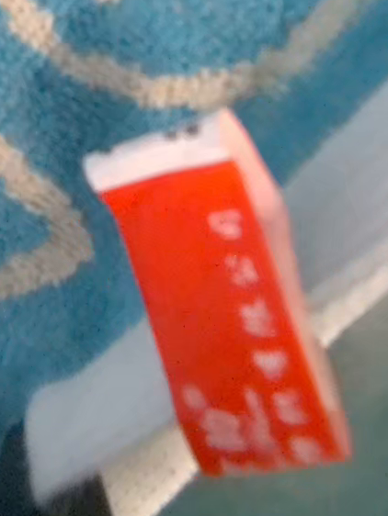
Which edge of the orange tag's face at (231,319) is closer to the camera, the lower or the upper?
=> The upper edge.
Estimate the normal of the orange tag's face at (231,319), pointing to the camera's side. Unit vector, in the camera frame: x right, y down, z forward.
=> [-0.01, 0.46, -0.89]
